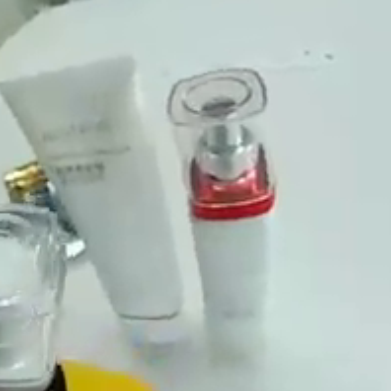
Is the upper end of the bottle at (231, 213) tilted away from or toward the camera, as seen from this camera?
Toward.
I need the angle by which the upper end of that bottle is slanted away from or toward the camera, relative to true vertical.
Away by 7 degrees.
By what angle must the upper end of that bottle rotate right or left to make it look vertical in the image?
Turn it right by 3 degrees.
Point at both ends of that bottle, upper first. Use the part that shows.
(214, 70) and (229, 357)
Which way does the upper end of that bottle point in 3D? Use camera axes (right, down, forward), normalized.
(-0.11, -0.82, -0.56)
